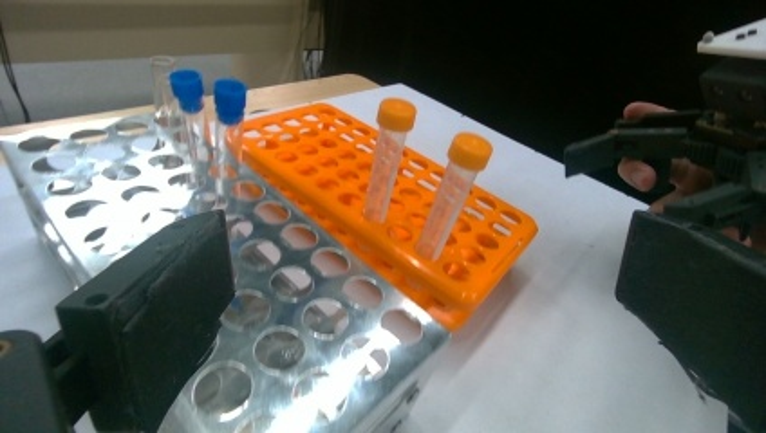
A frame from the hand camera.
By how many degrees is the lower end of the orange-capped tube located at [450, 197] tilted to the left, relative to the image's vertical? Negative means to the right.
24
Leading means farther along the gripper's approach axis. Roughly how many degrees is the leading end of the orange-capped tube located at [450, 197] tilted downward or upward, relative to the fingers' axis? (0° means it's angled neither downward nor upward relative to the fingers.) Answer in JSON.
{"direction": "down", "degrees": 64}
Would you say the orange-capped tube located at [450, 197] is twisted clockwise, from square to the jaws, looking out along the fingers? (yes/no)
yes
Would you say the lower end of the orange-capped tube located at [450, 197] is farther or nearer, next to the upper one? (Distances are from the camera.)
farther
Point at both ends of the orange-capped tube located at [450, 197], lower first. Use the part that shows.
[423, 257] and [478, 135]
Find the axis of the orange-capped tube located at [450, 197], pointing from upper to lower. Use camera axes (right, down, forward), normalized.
[-0.21, 0.71, 0.68]
